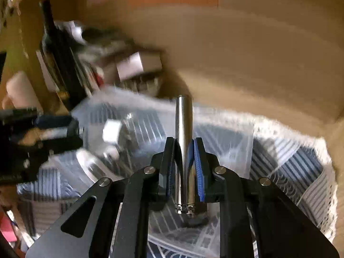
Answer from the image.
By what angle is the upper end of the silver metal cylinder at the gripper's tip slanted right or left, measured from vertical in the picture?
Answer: 0°.
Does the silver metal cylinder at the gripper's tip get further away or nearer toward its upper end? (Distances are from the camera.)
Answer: Further away.
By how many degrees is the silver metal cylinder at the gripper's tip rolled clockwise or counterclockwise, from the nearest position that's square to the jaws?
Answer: 0°.
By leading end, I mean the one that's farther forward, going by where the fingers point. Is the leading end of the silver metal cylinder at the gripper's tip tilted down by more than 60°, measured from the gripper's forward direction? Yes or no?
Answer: No.
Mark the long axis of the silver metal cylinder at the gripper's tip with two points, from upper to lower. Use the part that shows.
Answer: [184, 95] and [184, 214]
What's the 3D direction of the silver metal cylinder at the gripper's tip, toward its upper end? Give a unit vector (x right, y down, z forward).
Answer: x=0.04, y=-0.94, z=0.34
